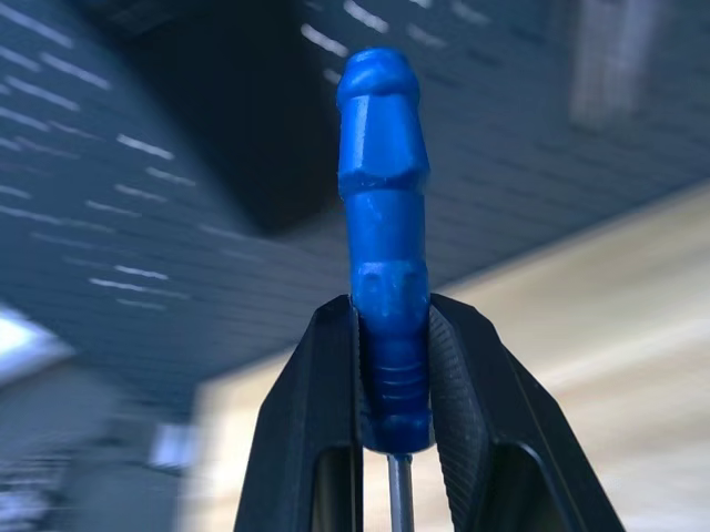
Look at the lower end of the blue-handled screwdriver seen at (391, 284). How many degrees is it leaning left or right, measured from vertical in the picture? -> 3° right
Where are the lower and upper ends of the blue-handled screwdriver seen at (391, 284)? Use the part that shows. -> (402, 531) and (379, 48)
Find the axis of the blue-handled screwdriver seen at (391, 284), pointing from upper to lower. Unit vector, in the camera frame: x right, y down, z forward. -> [0.05, 1.00, -0.02]
